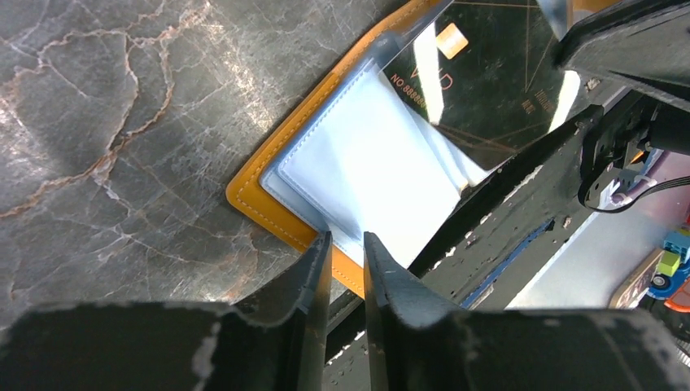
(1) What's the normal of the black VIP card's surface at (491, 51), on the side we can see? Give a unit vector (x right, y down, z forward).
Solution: x=0.19, y=0.61, z=-0.77
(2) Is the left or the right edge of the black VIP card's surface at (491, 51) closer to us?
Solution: Left
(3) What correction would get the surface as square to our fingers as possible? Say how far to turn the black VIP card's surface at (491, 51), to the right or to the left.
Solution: Turn it 12° left
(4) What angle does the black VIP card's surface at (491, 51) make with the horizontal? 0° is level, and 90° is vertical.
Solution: 25°
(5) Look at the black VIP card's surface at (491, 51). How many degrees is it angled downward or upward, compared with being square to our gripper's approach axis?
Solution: 12° up
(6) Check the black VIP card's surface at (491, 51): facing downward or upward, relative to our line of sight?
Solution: Down
